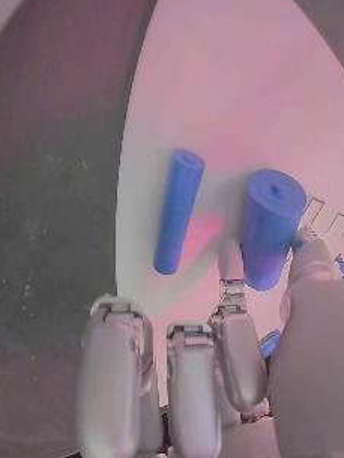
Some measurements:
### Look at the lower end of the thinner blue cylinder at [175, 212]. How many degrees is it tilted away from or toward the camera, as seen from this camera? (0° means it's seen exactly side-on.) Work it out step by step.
Ends: lower [165, 274]; upper [190, 151]
Axis, upper to lower (right, down, forward): [-0.19, 0.81, 0.55]
Result: 32 deg away.

